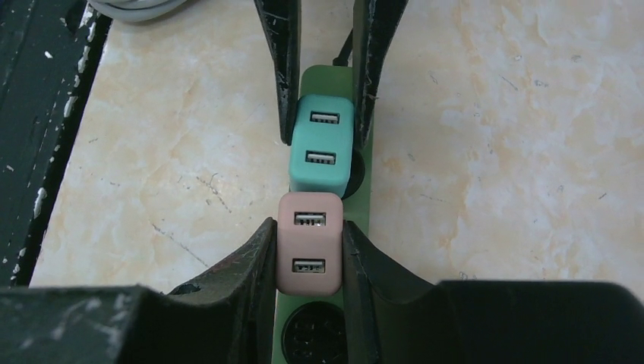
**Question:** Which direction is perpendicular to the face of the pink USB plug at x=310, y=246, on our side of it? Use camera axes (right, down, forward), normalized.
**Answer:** x=0.03, y=-0.21, z=-0.98

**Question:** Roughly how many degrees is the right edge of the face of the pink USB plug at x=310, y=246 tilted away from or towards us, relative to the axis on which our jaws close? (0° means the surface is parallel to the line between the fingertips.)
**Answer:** away from us by 1°

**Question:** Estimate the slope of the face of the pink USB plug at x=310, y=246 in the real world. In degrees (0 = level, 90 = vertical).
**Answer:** 3°

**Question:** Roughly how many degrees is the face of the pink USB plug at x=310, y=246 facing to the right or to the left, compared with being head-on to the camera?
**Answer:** 0°

